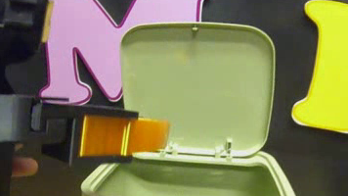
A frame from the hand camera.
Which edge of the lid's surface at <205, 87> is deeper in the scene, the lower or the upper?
lower
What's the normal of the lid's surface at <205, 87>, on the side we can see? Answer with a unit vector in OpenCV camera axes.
x=-0.16, y=0.21, z=-0.96
